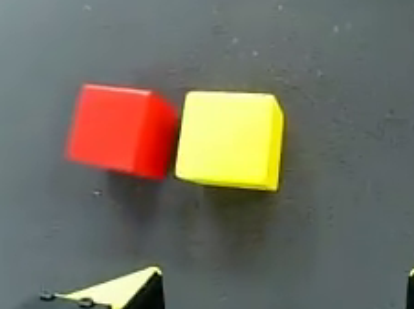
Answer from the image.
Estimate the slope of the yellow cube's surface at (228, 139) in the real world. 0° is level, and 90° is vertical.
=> 2 degrees
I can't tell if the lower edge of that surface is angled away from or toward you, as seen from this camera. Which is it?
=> toward
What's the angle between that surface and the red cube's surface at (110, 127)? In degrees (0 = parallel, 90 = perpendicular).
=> 2 degrees
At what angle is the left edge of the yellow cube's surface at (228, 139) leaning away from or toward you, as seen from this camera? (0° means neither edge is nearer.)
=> 12 degrees away
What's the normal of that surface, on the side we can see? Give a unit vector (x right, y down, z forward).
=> (-0.26, -0.16, -0.95)
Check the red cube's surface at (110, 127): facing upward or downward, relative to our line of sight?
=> up
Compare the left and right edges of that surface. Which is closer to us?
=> right
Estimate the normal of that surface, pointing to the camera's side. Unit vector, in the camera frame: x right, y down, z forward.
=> (-0.25, -0.19, -0.95)
